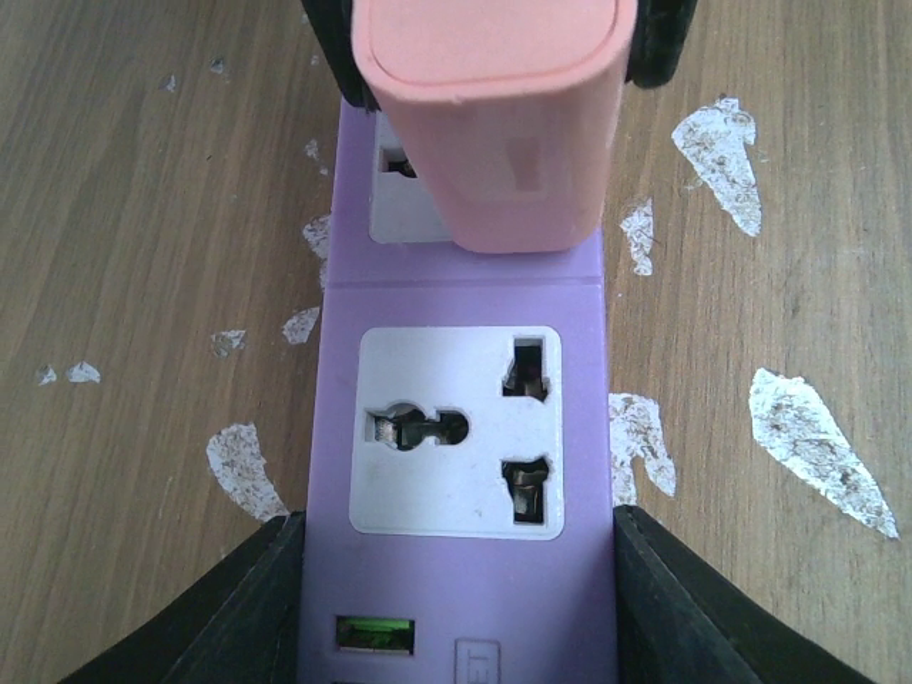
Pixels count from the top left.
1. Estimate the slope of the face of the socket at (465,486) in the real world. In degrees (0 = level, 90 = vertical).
1°
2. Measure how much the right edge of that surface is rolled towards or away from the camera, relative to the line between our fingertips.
Towards by 7°
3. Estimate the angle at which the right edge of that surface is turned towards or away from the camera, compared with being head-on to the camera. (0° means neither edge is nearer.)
Towards by 7°
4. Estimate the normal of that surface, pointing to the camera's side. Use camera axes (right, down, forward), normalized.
(-0.14, -0.26, -0.96)
